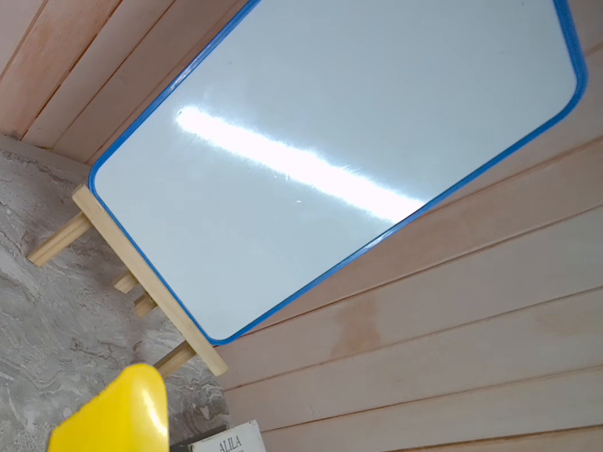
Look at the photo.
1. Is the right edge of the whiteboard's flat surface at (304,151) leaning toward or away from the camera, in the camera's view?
away
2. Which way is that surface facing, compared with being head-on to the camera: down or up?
down
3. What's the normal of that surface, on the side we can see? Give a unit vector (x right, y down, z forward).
[0.44, 0.28, -0.85]
